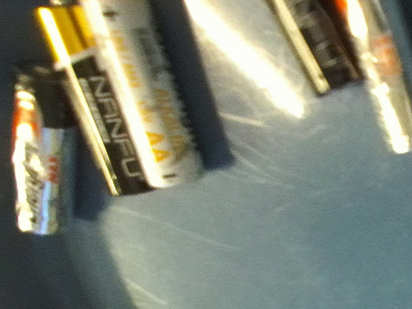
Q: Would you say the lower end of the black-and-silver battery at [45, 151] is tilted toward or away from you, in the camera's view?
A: Away.
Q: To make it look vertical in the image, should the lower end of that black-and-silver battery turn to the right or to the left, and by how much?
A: 0°.
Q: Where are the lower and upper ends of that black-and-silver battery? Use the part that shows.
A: [45, 235] and [45, 65]
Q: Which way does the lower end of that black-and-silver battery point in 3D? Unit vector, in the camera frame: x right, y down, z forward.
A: (-0.14, 0.92, 0.36)
